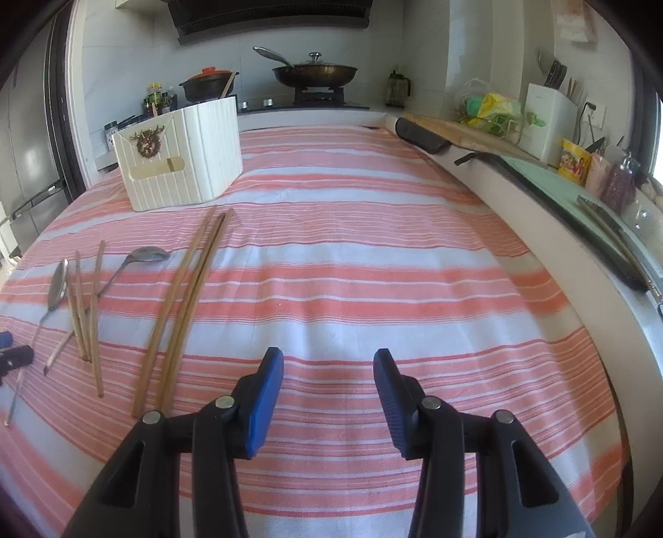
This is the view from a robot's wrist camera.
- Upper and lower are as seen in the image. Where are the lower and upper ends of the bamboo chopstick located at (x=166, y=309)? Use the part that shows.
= (x=135, y=417) and (x=214, y=207)
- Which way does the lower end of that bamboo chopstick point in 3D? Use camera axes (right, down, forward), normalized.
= x=0.10, y=0.66, z=-0.74
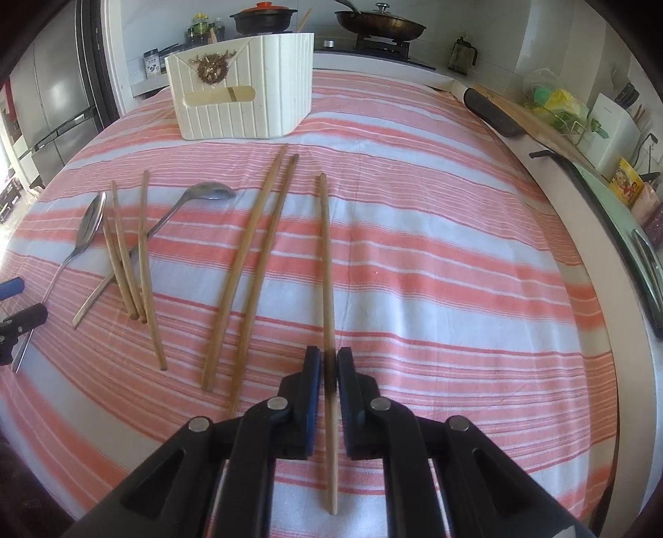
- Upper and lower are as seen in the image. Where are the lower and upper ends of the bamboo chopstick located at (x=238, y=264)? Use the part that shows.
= (x=206, y=390) and (x=286, y=144)
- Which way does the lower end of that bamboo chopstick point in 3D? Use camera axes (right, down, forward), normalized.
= x=-0.07, y=0.81, z=-0.58
